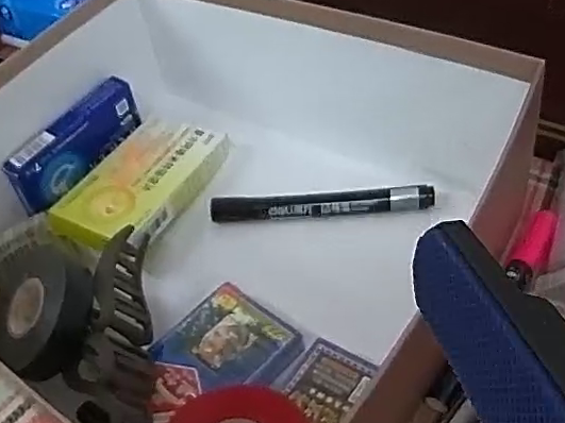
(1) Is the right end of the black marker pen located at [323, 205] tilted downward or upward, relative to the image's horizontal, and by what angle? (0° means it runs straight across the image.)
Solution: 4° up.
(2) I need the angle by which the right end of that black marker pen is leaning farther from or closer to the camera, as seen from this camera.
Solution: 6° closer.
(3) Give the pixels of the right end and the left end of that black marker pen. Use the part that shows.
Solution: [434, 195] and [211, 211]
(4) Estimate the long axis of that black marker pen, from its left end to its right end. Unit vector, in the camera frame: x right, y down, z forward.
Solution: x=0.99, y=-0.05, z=-0.16
